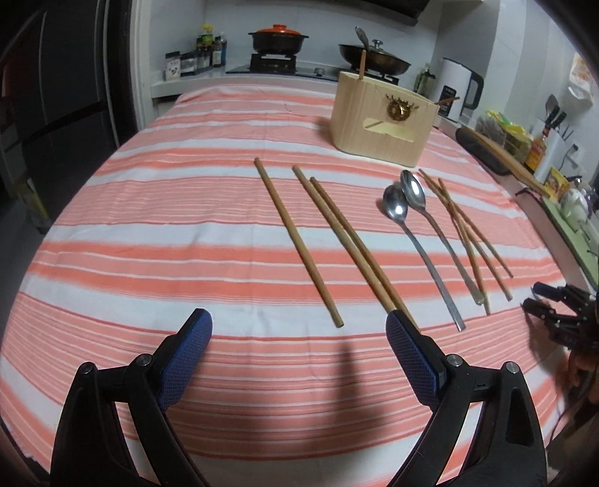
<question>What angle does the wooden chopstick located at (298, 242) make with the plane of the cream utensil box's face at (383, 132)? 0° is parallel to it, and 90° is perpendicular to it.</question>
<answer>68°.</answer>
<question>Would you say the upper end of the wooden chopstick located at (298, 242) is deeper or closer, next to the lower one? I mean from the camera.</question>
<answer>Deeper.</answer>
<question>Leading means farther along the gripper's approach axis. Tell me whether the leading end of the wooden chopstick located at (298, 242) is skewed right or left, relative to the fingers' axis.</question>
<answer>Left.</answer>
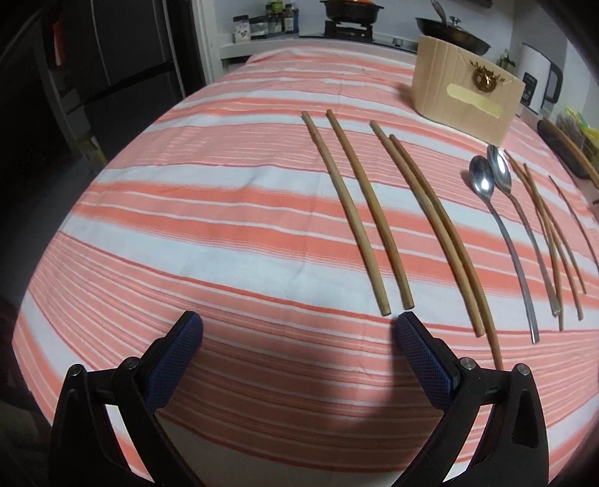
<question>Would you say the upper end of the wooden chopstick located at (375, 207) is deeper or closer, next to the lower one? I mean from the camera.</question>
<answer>Deeper.</answer>
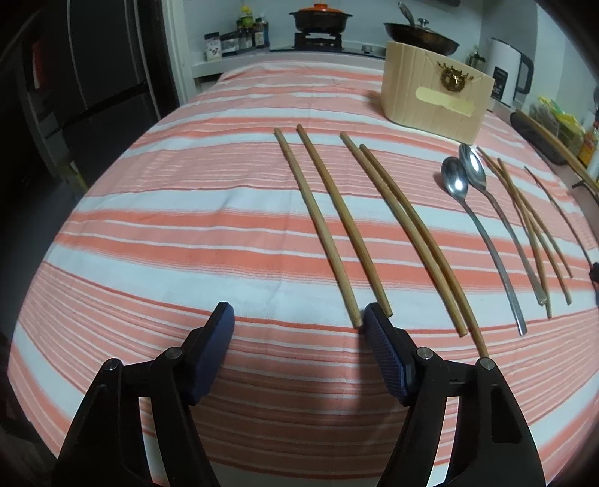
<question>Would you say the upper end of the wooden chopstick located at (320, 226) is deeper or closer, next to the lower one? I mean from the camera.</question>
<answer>Deeper.</answer>
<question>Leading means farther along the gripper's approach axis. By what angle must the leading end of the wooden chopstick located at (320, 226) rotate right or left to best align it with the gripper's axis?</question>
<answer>Turn it 17° right.</answer>
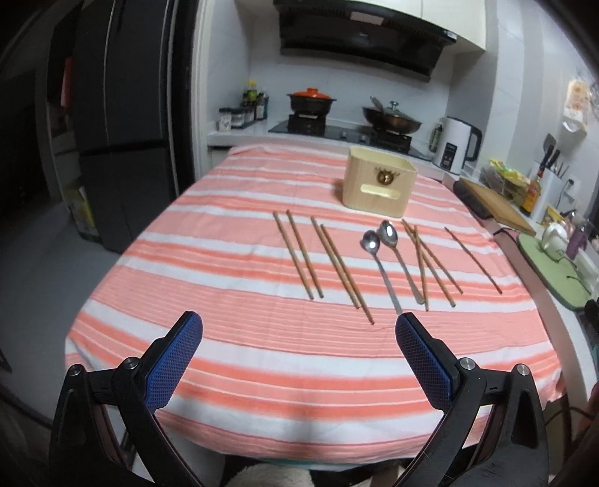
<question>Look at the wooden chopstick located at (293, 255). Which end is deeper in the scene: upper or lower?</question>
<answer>Upper.</answer>
